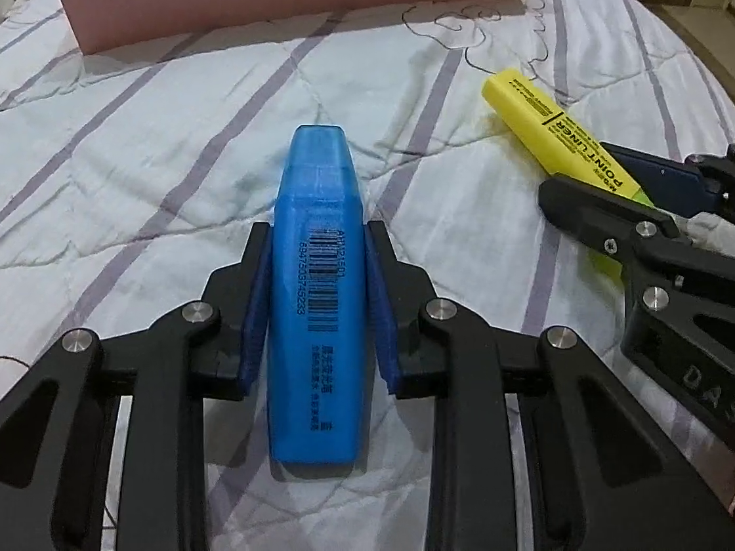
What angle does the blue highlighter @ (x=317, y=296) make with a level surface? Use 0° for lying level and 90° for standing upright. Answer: 10°.
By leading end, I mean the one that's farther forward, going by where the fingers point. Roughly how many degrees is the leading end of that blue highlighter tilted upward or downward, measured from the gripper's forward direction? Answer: Up by 41°.
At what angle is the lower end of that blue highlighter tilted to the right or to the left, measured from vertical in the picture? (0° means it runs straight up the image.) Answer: Left by 2°.
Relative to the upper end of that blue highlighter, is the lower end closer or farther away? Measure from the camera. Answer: Closer.
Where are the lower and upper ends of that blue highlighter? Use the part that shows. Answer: (x=311, y=463) and (x=321, y=126)
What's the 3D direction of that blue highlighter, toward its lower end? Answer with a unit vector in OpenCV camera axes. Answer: (0.02, 0.97, -0.23)
